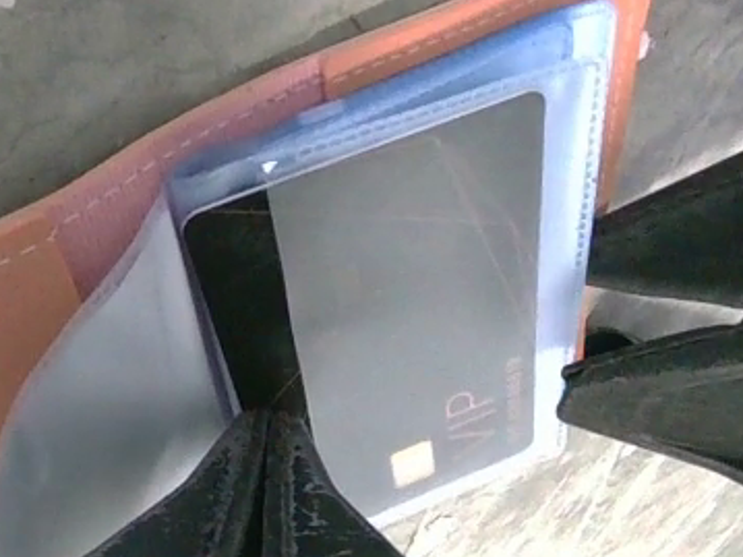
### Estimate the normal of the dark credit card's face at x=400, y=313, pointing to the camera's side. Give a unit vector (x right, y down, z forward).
(0.47, 0.50, -0.73)

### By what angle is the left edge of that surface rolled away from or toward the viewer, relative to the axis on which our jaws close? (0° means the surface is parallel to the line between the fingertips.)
toward by 25°

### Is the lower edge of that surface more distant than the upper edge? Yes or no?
yes

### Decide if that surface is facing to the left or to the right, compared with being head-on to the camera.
right

